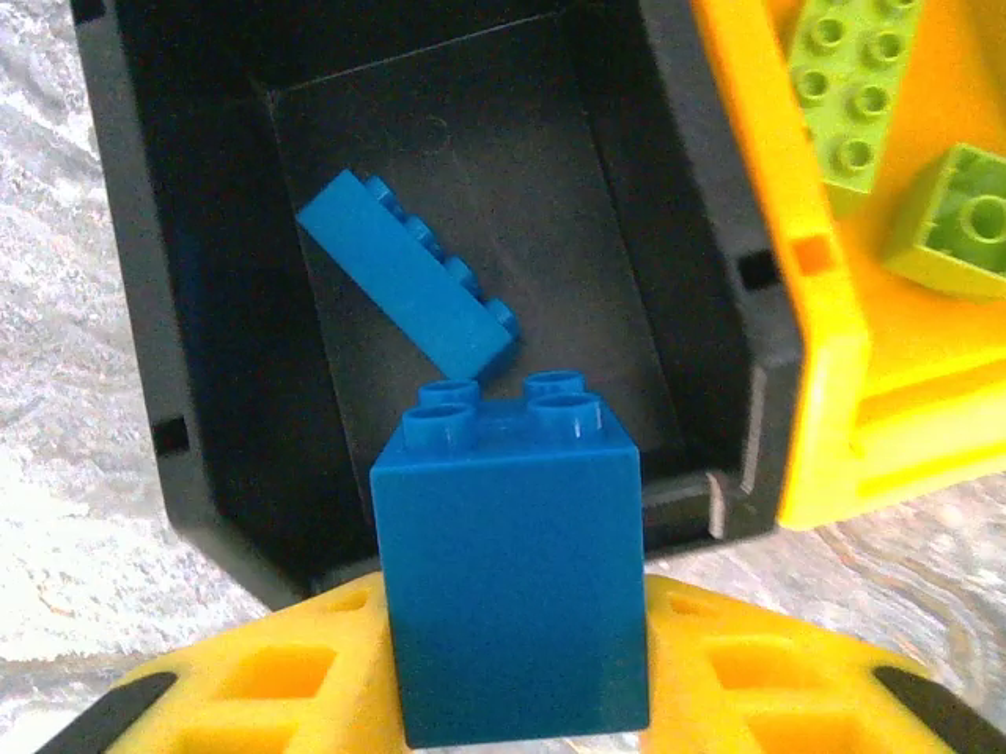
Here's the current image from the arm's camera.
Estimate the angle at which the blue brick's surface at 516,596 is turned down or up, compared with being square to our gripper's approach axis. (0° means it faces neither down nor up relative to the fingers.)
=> 19 degrees up
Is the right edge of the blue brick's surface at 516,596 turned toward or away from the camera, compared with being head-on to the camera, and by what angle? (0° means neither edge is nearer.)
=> 1 degree toward the camera
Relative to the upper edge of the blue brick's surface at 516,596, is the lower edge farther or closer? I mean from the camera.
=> farther
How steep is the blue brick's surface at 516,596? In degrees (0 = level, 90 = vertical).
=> 12 degrees
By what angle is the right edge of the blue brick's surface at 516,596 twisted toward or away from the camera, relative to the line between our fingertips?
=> 0 degrees
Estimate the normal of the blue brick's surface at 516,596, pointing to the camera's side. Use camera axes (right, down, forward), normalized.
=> x=-0.03, y=0.12, z=-0.99
